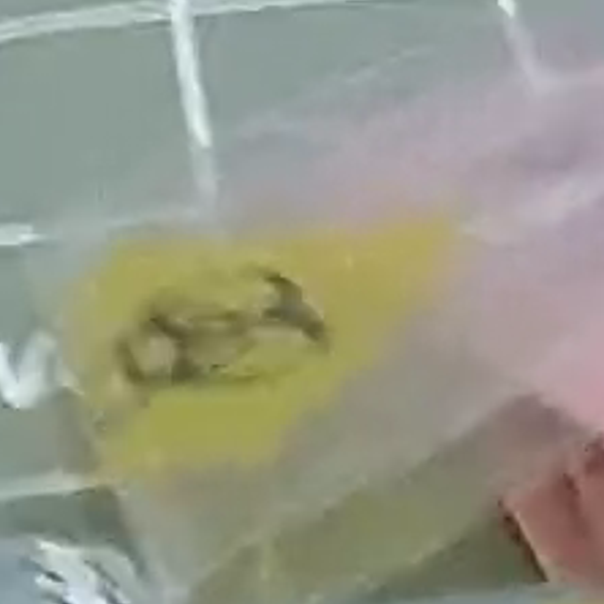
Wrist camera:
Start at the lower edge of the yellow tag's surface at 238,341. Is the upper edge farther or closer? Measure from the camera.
farther
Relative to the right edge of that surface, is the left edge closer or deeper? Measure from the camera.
deeper
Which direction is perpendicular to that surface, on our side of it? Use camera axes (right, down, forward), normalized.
(-0.41, -0.79, -0.46)
